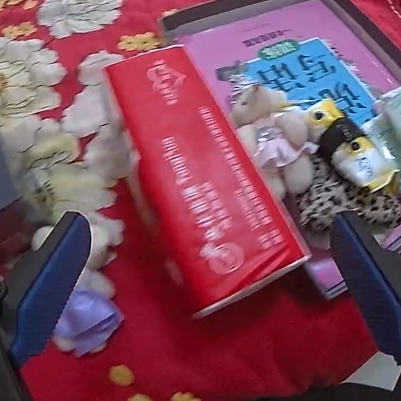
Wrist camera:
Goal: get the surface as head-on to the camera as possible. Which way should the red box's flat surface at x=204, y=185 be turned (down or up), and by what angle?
Turn it down by 22 degrees.

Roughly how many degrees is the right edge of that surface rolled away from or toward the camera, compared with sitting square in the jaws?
Away by 5 degrees.

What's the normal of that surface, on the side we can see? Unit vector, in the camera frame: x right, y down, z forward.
[0.07, -0.34, -0.94]

